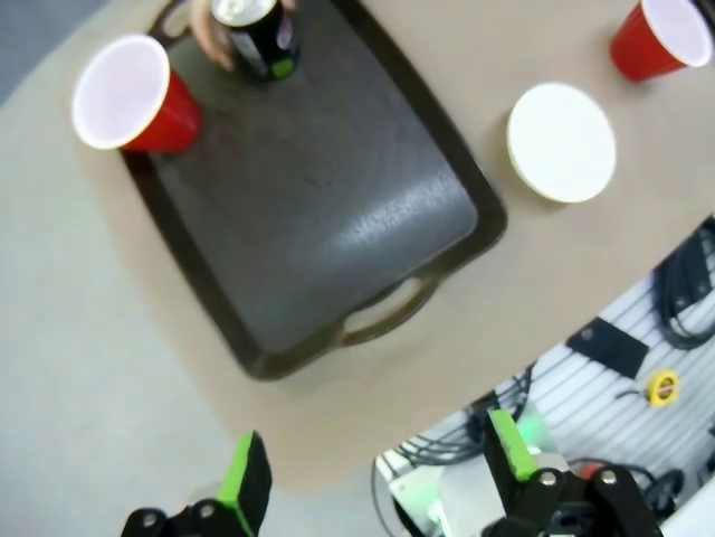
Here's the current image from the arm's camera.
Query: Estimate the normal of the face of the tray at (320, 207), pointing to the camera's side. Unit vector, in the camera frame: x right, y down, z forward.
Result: [0.00, 0.05, -1.00]
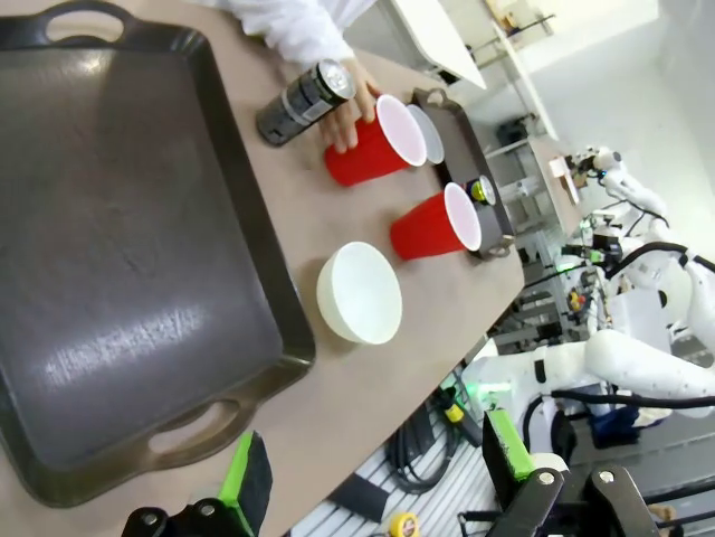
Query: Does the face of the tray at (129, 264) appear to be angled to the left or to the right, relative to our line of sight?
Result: Right.
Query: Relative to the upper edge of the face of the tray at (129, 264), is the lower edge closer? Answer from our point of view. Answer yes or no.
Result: Yes.
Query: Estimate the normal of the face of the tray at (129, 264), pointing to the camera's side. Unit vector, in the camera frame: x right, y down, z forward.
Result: [0.75, -0.27, -0.60]
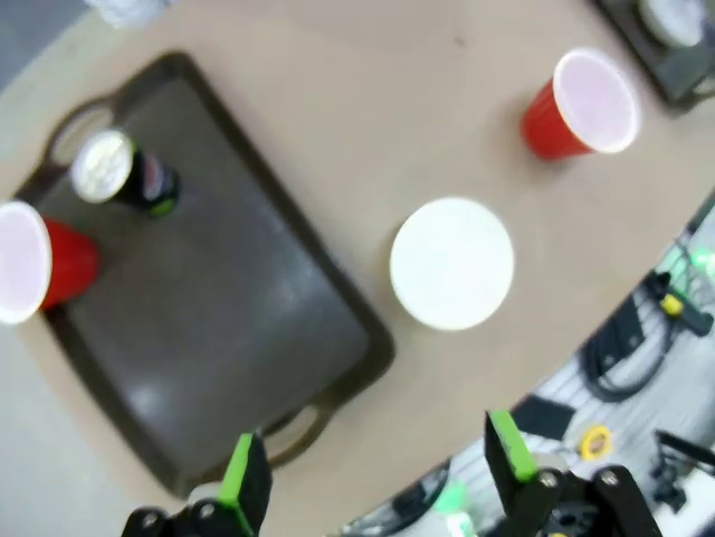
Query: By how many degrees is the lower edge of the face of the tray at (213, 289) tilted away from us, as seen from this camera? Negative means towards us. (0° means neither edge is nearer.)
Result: 3
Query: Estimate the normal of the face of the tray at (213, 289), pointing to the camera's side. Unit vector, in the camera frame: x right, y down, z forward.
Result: [0.11, 0.01, -0.99]
